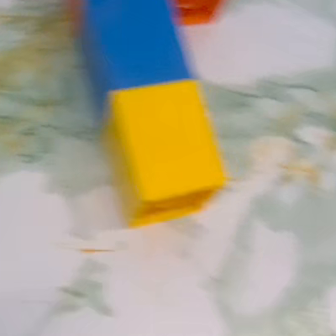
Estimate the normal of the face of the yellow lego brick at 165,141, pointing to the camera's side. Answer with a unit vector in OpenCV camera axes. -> [0.22, -0.34, -0.92]
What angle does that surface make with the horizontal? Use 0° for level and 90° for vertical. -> 3°.
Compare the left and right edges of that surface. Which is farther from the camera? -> The right edge.
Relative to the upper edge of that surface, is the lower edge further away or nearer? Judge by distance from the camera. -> Nearer.
